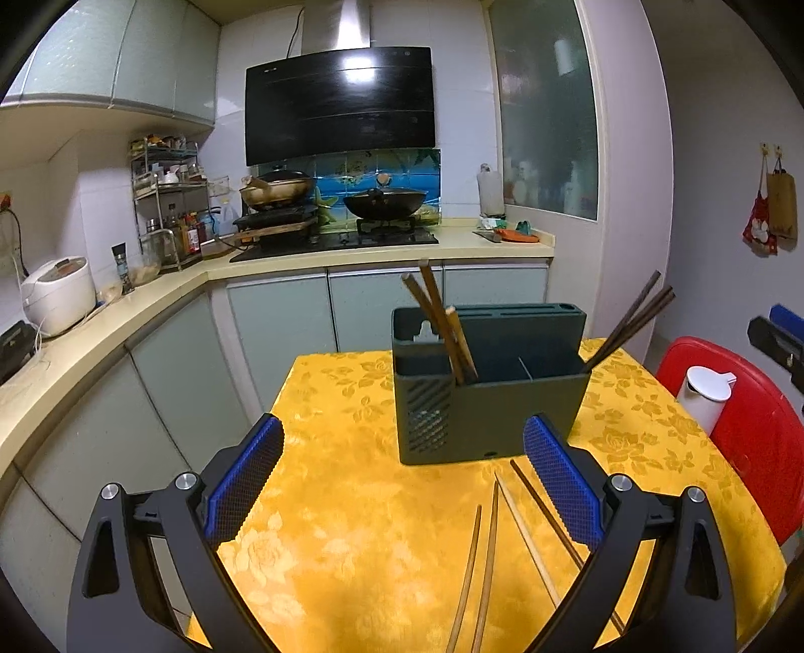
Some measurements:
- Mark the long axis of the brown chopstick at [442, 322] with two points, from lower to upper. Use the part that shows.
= [462, 384] and [422, 260]
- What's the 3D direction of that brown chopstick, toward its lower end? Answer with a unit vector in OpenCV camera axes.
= [0.31, 0.66, 0.69]
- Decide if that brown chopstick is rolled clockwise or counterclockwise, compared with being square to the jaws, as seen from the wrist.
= CCW
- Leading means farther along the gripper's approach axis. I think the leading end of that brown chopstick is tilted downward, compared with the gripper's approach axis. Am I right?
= yes
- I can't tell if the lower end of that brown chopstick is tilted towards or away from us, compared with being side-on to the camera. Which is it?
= away
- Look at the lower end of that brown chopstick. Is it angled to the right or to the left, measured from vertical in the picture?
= right
